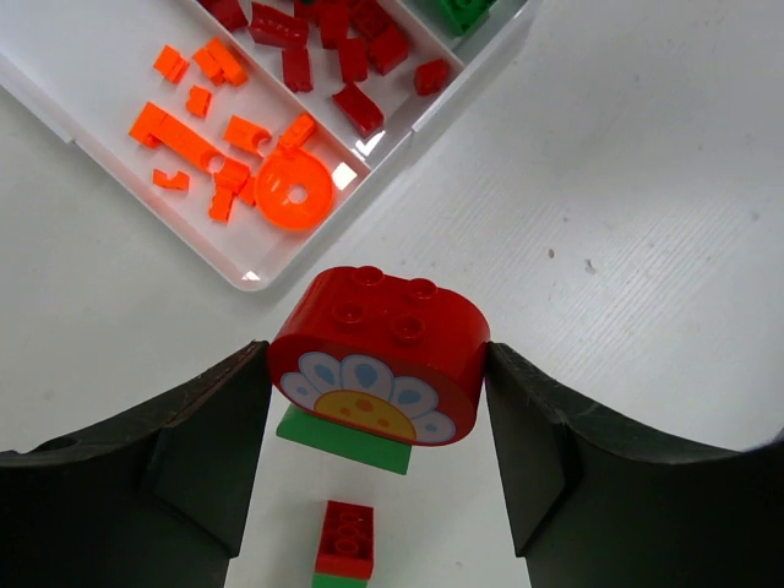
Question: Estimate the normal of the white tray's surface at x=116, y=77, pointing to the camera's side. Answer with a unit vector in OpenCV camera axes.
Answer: x=0.04, y=0.06, z=-1.00

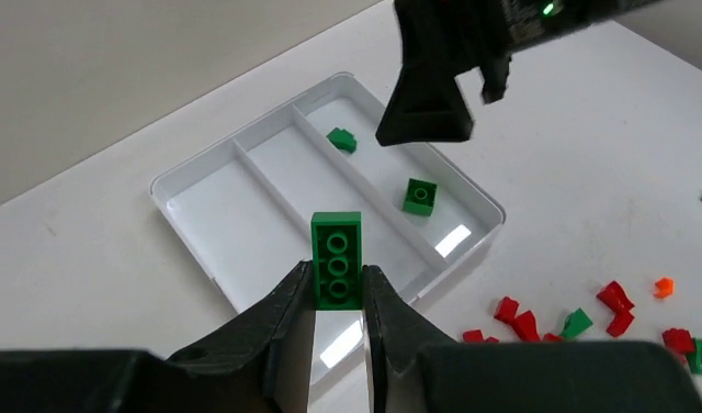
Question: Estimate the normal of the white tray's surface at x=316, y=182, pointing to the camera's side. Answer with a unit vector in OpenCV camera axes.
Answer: x=0.03, y=-0.50, z=-0.87

